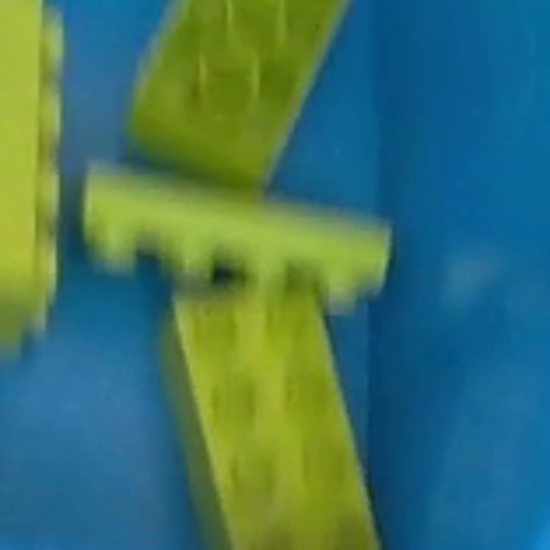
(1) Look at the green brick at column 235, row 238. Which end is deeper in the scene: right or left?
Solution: right
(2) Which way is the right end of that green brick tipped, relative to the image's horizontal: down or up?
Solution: down
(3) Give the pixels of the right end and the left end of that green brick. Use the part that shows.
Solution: column 386, row 267 and column 82, row 209
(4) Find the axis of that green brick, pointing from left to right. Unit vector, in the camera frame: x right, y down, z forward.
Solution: [0.97, 0.17, 0.18]
